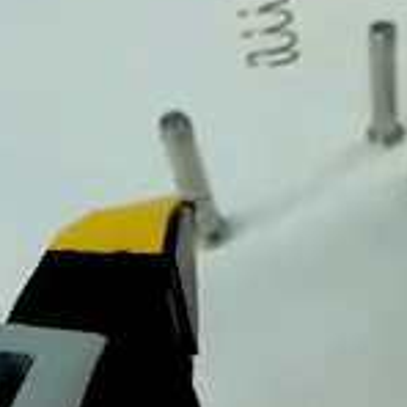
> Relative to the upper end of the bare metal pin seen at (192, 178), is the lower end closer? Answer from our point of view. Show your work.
Ends: lower (218, 243); upper (169, 112)
Axis, upper to lower (right, down, forward): x=0.24, y=0.68, z=0.70
Result: No
